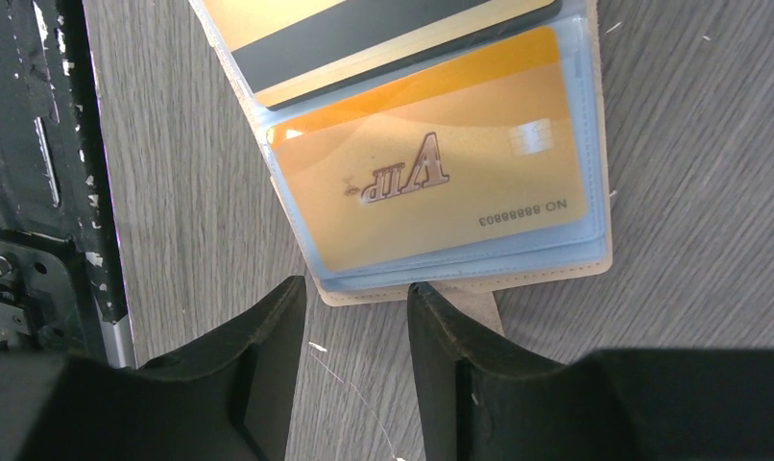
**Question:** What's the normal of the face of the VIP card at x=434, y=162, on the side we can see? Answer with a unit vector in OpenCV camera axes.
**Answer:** (-0.18, 0.46, -0.87)

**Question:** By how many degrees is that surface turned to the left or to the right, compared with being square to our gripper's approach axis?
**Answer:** to the left by 15 degrees

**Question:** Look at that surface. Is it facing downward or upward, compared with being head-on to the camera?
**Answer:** downward

